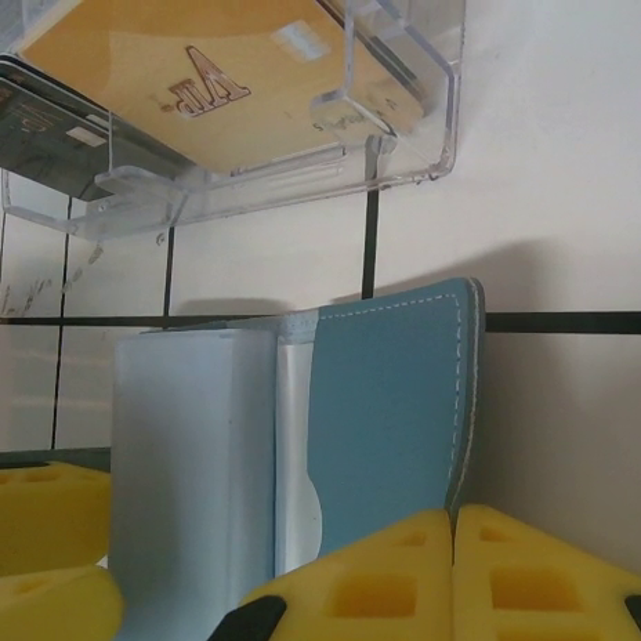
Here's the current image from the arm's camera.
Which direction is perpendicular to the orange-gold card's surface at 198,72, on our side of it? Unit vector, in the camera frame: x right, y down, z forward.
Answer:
(-0.26, 0.94, -0.21)
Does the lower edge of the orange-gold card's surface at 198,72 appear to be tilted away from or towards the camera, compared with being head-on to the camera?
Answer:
away
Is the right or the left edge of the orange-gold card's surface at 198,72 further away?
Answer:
left
